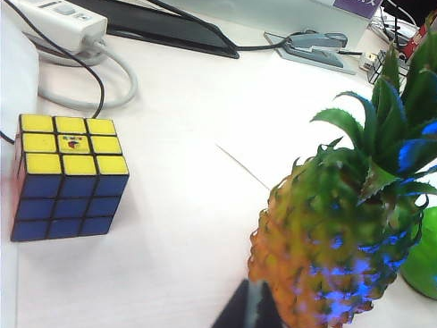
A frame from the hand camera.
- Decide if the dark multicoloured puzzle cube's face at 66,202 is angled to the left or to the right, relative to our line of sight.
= right
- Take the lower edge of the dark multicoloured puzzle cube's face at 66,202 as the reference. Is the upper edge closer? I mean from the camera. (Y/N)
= Y
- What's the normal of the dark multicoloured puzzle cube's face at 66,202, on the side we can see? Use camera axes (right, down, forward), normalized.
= [0.34, 0.68, -0.65]
